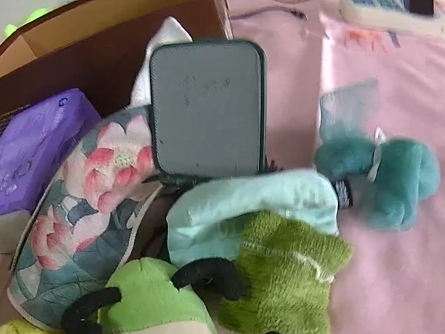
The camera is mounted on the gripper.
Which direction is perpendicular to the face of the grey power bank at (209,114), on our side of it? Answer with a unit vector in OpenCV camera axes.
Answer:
x=-0.35, y=0.22, z=-0.91
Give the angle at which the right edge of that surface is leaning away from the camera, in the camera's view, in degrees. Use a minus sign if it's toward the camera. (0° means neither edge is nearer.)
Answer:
-23
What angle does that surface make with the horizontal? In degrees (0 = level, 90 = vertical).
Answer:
55 deg
